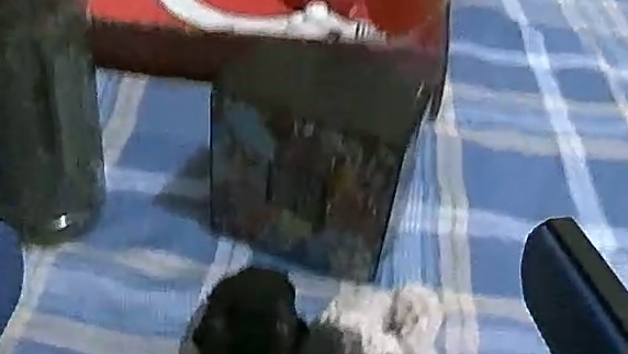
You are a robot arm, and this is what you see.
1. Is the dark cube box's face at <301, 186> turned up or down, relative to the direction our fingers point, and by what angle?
down by 12 deg
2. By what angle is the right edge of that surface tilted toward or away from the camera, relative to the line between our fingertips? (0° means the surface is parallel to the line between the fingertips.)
toward by 25 deg
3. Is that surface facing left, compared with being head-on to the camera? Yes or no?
yes
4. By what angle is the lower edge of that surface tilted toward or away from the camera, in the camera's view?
away by 39 deg
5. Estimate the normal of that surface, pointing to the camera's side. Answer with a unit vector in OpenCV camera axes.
(-0.36, 0.57, -0.74)
